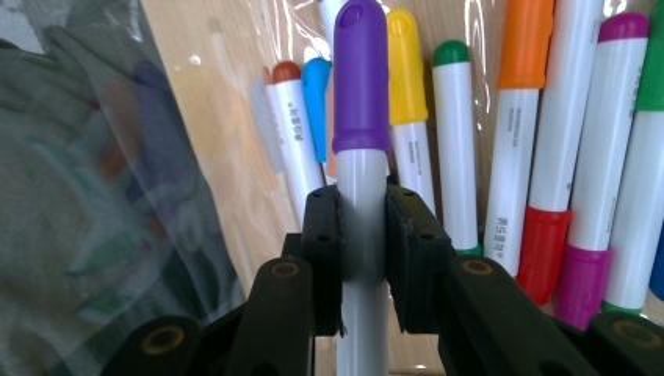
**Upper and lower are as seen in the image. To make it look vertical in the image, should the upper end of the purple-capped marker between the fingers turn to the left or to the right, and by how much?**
Turn it 1 deg right

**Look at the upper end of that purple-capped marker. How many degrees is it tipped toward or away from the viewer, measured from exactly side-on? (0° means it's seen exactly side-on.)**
6 deg away

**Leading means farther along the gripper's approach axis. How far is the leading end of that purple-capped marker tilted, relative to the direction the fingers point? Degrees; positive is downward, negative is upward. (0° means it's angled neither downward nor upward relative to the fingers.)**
-68

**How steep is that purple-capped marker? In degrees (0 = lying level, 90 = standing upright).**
18 deg

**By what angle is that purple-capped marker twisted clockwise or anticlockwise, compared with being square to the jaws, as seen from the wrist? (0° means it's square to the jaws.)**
1 deg anticlockwise

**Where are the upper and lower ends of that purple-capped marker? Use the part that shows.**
<361, 0> and <366, 374>

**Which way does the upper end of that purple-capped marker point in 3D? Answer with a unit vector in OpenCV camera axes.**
(-0.01, -1.00, 0.08)

